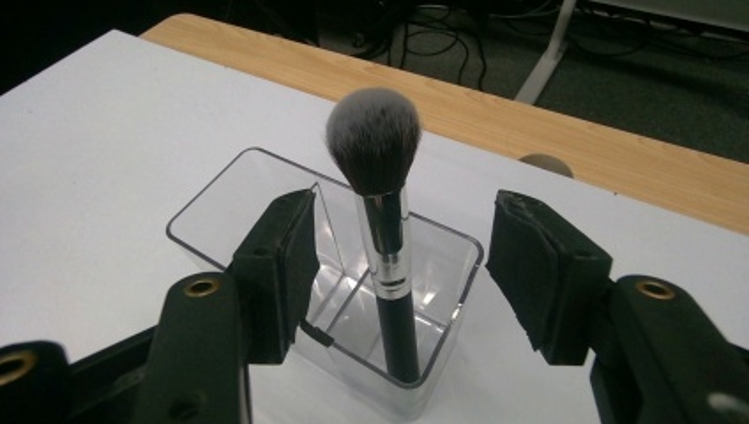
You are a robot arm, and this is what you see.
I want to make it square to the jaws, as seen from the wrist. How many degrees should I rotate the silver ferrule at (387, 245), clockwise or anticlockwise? Turn it clockwise by 8 deg.
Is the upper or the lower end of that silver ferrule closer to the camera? Upper.
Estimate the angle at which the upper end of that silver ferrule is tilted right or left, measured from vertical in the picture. Left by 7 deg.
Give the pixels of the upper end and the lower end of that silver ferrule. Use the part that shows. (381, 192) and (394, 298)
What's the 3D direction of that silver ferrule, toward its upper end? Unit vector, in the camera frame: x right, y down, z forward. (-0.12, -0.88, -0.45)
